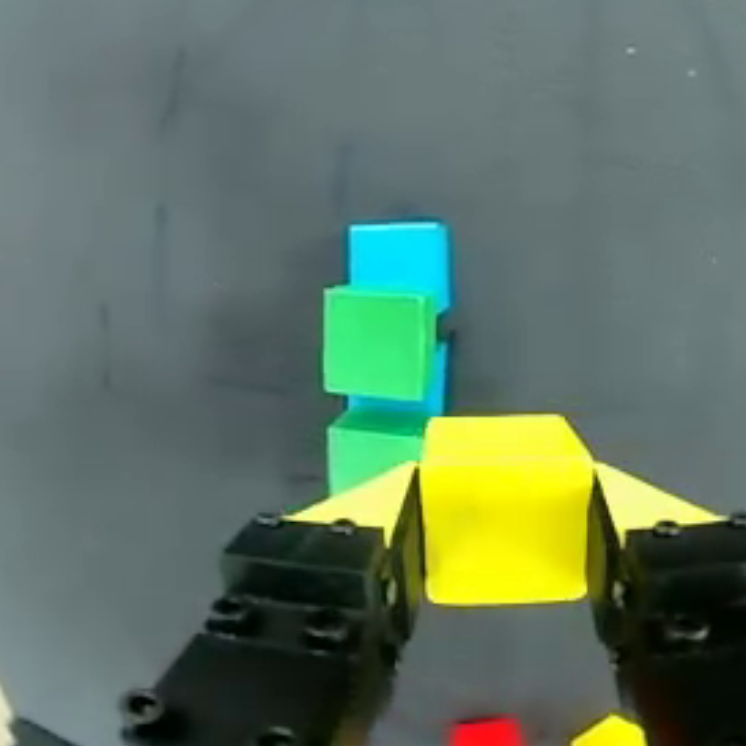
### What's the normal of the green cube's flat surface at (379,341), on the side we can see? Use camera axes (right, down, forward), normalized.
x=-0.20, y=0.20, z=-0.96

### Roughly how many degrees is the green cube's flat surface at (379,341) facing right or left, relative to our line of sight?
11 degrees left

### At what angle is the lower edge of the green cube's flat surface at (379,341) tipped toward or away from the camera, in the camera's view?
8 degrees away from the camera

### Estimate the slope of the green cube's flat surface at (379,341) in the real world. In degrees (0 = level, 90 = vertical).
2 degrees

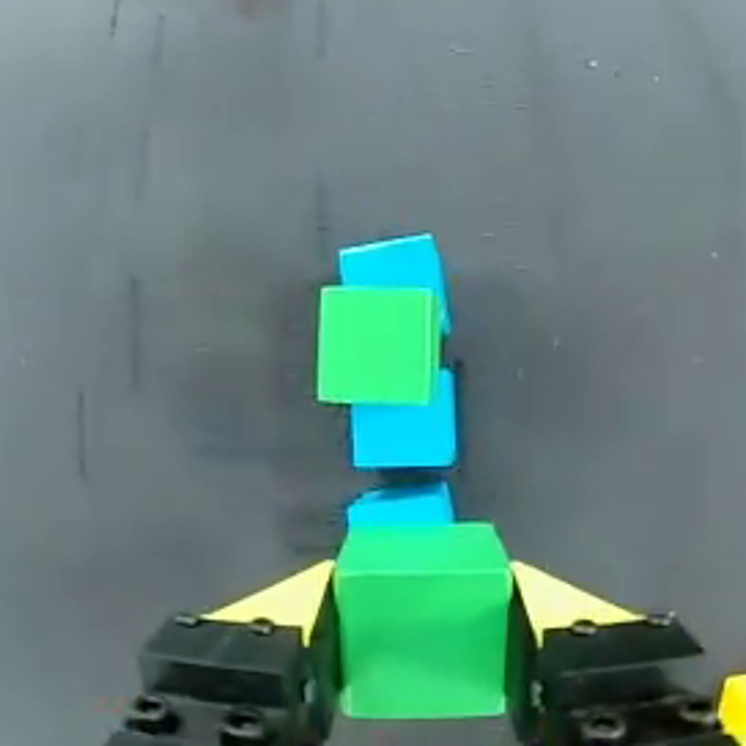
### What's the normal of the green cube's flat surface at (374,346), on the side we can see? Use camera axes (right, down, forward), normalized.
x=-0.16, y=-0.03, z=-0.99

